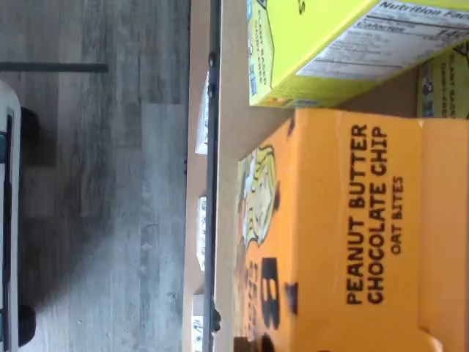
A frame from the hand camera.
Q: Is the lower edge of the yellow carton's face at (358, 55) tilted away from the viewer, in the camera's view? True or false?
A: true
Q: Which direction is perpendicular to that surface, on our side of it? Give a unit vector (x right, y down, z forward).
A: x=-0.03, y=1.00, z=-0.06
